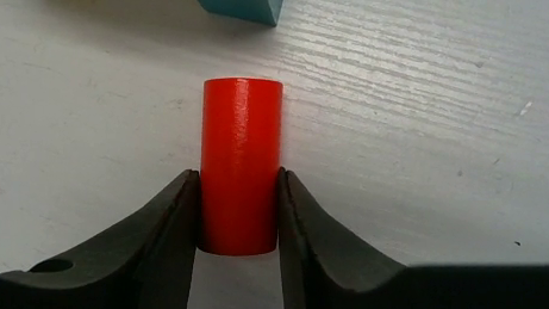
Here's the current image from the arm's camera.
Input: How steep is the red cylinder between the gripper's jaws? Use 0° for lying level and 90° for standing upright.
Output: 2°
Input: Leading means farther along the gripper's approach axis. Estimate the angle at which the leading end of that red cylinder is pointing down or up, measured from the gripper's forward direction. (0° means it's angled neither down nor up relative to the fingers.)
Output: 40° up
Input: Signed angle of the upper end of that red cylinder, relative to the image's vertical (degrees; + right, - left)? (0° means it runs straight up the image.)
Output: 2
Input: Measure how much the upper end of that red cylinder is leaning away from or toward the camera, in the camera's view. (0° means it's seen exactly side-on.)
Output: 5° toward
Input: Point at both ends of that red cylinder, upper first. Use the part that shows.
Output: (241, 78) and (235, 255)
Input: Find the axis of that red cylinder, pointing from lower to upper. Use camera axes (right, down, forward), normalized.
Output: (0.04, -1.00, -0.06)
